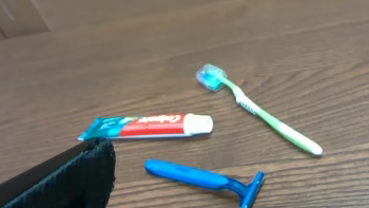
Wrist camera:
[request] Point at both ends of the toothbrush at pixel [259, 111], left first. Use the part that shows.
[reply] [201, 67] and [319, 156]
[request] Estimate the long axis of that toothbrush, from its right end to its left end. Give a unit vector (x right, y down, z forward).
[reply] (-0.44, -0.44, 0.78)
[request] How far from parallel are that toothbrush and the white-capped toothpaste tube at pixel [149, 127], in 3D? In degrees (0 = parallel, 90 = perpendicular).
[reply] 41°
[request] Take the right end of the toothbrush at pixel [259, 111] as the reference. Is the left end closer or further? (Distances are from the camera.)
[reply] further
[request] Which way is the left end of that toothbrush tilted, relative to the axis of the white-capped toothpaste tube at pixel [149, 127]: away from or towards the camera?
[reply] away from the camera
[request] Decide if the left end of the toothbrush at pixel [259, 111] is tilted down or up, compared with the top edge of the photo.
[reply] up
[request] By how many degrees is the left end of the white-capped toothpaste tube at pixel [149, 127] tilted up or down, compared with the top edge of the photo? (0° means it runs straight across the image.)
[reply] down by 2°
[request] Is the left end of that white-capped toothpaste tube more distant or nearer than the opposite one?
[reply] more distant
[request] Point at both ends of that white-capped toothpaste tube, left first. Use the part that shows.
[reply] [79, 129] and [212, 125]
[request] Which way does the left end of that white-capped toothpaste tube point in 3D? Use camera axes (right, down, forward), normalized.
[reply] (-0.86, 0.03, 0.50)
